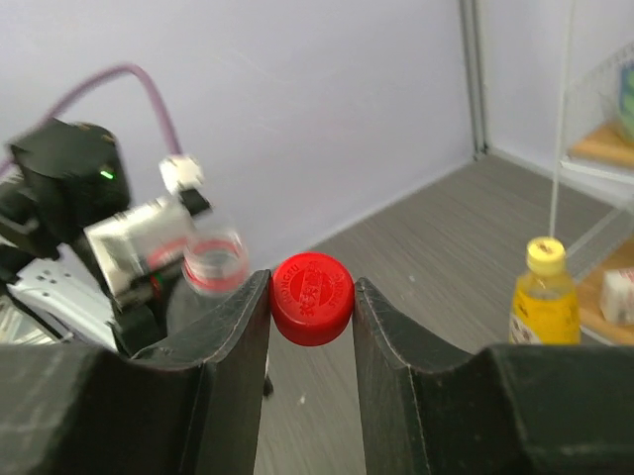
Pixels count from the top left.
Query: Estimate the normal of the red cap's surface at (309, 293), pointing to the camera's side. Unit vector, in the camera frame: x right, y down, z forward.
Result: [0.04, -0.53, -0.85]
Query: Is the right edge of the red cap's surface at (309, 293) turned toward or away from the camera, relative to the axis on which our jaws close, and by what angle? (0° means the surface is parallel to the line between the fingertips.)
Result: 2 degrees away from the camera.
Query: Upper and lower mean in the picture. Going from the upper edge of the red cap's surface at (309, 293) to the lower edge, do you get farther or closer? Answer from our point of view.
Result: Closer.
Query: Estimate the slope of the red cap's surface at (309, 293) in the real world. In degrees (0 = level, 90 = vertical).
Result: 30 degrees.
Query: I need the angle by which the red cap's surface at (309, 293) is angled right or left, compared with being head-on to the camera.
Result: 2 degrees right.
